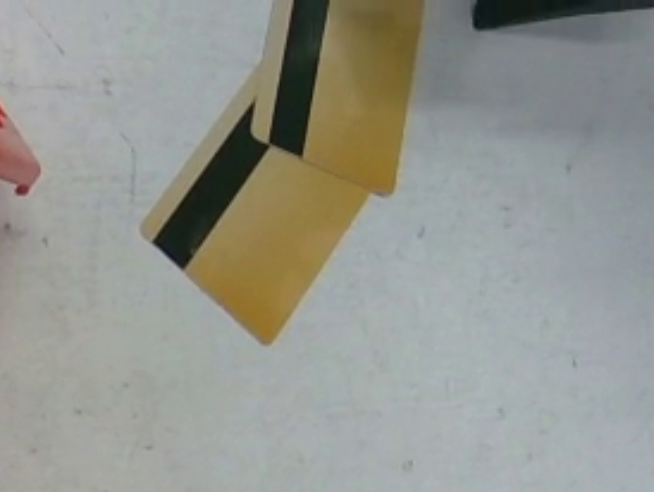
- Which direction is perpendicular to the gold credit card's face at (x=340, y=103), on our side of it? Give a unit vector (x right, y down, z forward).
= [0.60, -0.35, -0.72]
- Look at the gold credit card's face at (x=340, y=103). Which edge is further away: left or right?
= the right edge
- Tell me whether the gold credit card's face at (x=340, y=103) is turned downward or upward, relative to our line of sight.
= upward
